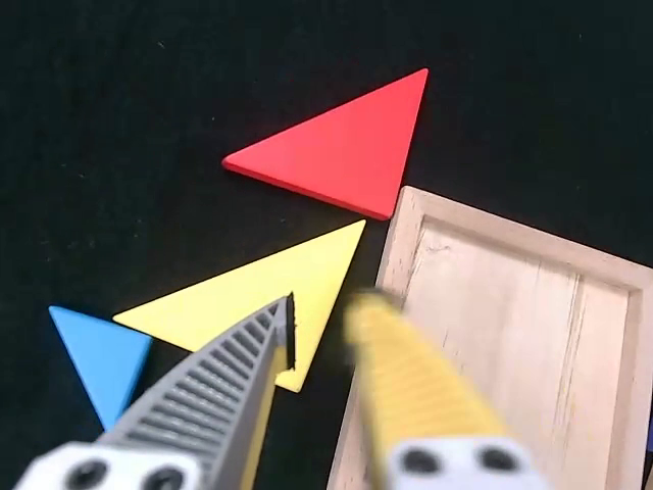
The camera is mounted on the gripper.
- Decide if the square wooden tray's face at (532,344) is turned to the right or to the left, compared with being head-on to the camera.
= To the right.
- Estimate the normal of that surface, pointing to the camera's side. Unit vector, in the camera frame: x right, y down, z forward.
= x=0.19, y=-0.16, z=-0.97
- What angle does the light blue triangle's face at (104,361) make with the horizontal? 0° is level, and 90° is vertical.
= 2°.
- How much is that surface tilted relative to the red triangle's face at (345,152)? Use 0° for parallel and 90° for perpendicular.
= 1°.
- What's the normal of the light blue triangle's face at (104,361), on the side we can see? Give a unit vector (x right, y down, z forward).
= x=0.17, y=-0.12, z=-0.98
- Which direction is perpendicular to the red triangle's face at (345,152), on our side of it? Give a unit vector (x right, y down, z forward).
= x=0.19, y=-0.14, z=-0.97
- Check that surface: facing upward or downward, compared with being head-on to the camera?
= Upward.
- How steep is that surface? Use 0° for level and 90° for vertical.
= 2°.
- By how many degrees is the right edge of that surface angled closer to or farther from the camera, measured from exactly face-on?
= 14° farther from the camera.
